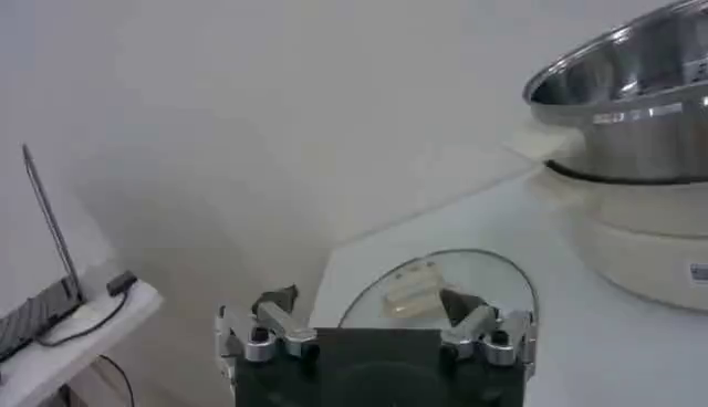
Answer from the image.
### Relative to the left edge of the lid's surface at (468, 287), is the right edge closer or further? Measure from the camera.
Closer.

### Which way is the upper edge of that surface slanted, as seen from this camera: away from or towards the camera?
Away.

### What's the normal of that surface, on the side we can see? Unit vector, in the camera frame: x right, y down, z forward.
[-0.44, -0.83, -0.34]

